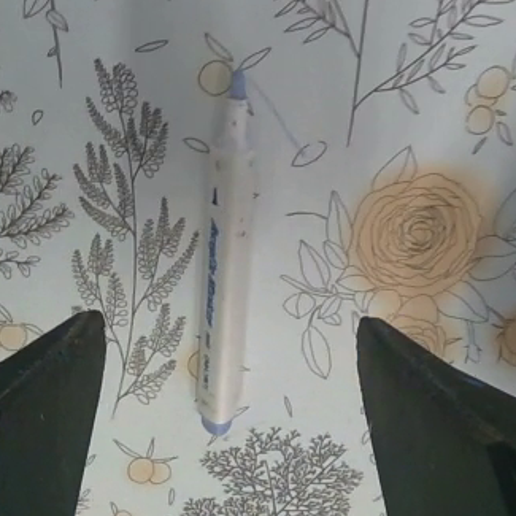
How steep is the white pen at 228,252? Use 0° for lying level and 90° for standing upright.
0 degrees
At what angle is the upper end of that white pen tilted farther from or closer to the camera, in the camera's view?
25 degrees closer
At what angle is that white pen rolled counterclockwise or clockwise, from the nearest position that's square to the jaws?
4 degrees CW
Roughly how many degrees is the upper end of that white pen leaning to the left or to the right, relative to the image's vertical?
4 degrees right
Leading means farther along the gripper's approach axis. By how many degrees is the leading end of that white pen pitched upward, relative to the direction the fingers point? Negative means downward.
63
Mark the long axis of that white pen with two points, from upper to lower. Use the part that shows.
239,70 and 216,434
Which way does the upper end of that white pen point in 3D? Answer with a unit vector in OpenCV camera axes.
(0.08, -0.92, -0.39)
